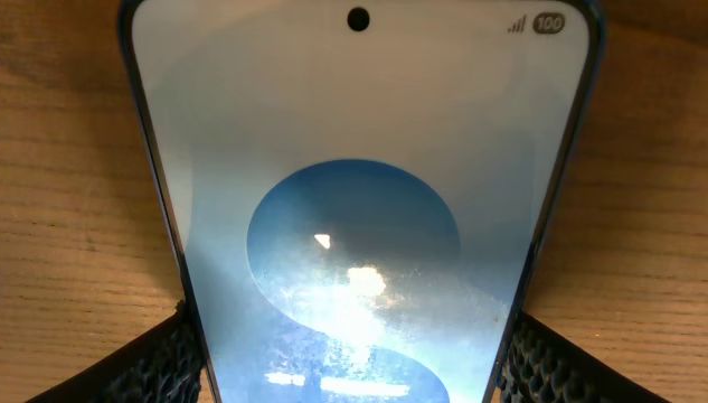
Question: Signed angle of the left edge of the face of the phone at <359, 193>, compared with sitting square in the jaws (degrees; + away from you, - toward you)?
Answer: 1

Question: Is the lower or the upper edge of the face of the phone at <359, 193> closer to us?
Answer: the upper edge

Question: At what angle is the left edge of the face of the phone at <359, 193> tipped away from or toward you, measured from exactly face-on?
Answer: 0 degrees

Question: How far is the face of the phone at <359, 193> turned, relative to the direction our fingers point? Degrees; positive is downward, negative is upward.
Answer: 2

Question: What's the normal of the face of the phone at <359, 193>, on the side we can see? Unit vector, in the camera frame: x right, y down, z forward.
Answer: x=-0.01, y=0.47, z=-0.88

